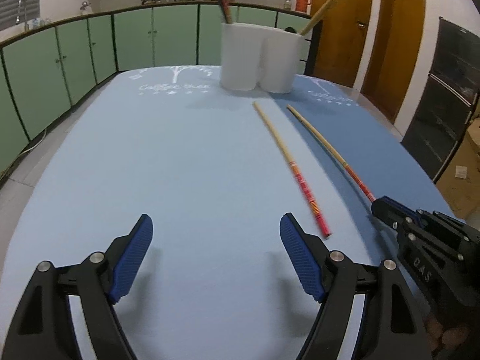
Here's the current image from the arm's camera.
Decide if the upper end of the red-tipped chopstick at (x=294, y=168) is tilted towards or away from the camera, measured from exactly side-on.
away
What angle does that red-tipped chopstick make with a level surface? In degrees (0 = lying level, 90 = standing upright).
1°
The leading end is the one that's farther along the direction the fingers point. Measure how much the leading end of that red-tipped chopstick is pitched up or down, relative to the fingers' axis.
26° up
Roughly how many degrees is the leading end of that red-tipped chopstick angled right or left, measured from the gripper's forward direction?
7° left
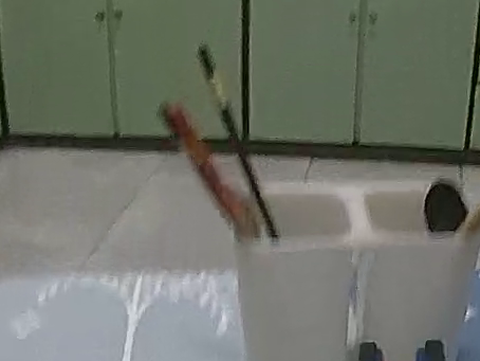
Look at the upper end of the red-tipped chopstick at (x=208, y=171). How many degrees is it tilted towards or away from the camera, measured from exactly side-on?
41° towards
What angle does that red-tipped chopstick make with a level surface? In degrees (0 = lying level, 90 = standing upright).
60°
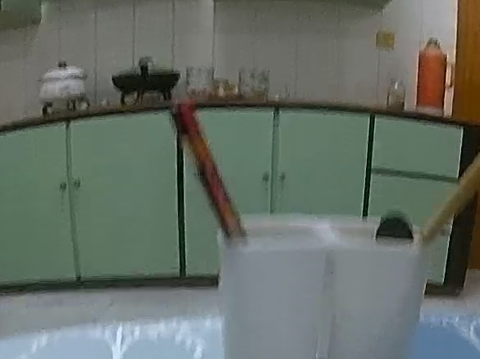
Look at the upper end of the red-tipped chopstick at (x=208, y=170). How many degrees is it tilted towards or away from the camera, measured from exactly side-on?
30° towards
